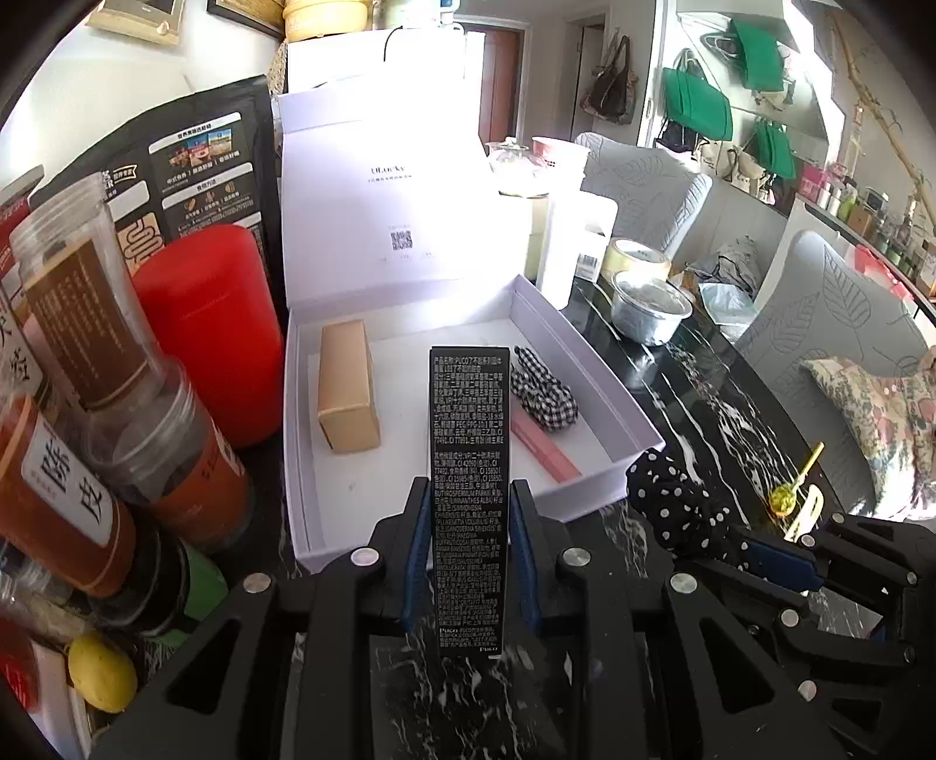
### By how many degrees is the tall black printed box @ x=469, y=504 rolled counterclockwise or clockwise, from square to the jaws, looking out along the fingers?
1° counterclockwise.

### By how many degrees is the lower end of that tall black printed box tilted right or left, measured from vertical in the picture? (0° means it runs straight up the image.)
1° right.

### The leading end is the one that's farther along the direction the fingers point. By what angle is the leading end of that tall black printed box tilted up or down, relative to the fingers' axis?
69° up.

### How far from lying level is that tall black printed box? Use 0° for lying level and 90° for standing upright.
38°.

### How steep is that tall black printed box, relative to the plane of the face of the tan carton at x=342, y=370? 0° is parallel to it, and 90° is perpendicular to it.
38°.

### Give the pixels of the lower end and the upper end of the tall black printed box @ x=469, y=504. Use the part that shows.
x=472, y=661 and x=466, y=345

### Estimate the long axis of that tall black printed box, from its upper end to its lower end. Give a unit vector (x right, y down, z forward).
[0.02, 0.99, -0.14]

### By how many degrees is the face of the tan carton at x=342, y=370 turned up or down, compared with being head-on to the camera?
48° up.

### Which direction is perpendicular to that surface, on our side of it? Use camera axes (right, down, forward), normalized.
[0.06, -0.71, -0.70]

